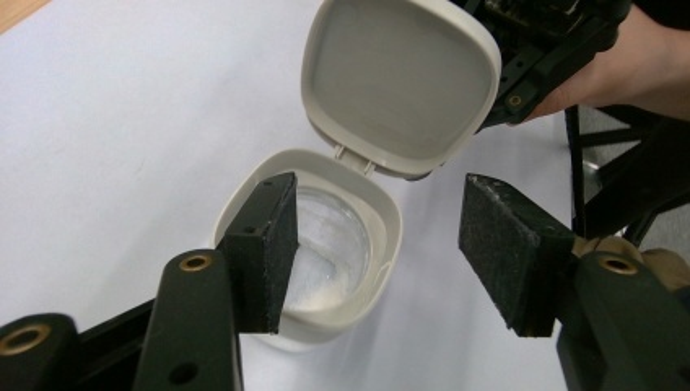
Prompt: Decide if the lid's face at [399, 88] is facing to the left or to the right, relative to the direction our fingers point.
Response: To the left

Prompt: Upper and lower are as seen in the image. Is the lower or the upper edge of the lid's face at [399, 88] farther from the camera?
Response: The lower edge

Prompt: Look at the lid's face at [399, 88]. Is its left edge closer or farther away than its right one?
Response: Farther away

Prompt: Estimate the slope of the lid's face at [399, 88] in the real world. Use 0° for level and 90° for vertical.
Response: 83 degrees

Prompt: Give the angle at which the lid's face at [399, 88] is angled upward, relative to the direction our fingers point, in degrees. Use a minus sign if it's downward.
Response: -30

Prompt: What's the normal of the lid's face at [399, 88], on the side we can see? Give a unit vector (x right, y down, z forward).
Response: (-0.35, 0.70, -0.62)

